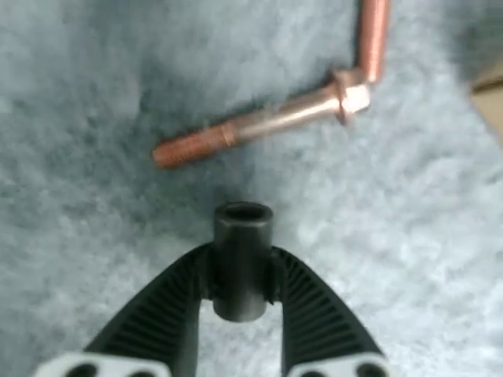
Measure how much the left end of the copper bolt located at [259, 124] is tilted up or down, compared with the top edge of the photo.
19 deg down

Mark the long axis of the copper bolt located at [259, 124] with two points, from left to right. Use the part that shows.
[154, 160] and [367, 86]

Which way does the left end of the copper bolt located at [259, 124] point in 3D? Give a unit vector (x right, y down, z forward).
x=-0.95, y=0.32, z=0.08

